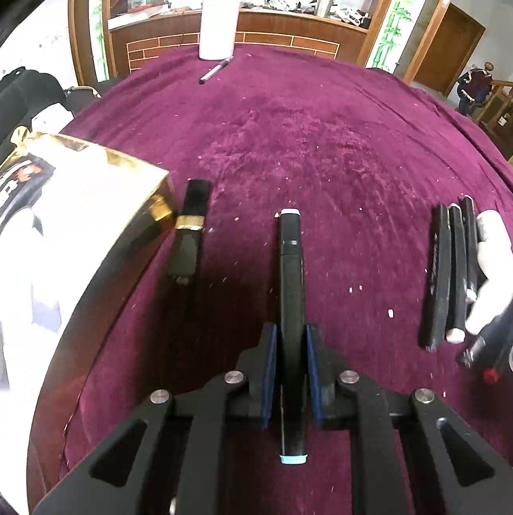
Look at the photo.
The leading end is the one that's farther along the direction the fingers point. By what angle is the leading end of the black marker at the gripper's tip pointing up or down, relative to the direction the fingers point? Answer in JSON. {"direction": "up", "degrees": 48}
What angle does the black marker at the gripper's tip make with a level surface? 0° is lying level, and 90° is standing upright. 0°.
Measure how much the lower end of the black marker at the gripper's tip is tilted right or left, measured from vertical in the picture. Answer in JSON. {"direction": "right", "degrees": 1}
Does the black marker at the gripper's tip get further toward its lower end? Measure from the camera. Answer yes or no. No.
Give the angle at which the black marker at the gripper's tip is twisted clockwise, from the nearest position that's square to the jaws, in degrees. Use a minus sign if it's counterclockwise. -1
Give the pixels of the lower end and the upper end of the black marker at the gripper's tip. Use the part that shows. (292, 464) and (290, 208)
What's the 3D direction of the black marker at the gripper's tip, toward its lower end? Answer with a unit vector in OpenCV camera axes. [-0.06, 0.88, -0.47]
